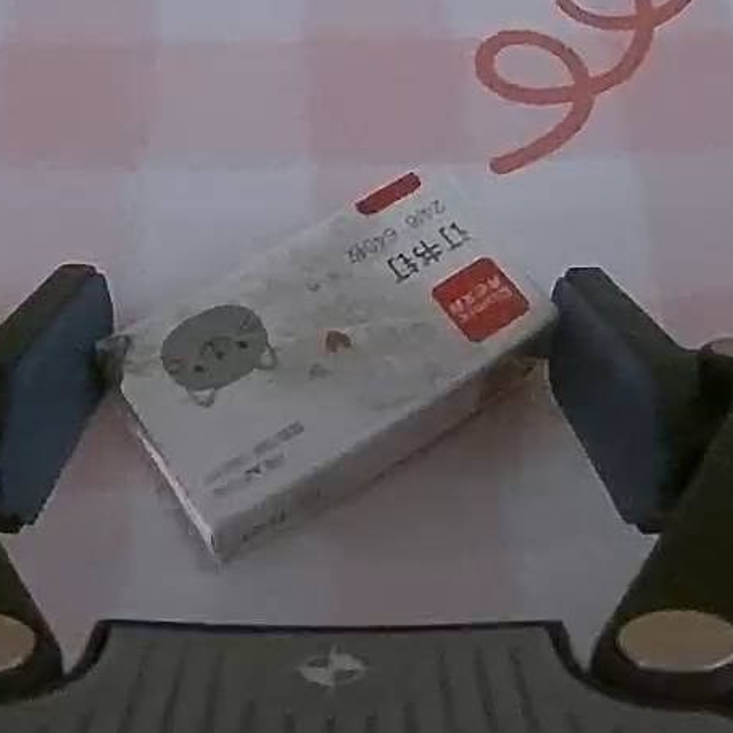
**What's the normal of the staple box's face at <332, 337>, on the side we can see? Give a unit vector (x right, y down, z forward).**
(0.04, -0.29, -0.96)

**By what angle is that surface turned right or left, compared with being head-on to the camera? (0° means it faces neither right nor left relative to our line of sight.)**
1° right.

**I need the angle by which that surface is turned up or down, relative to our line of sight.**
18° up.

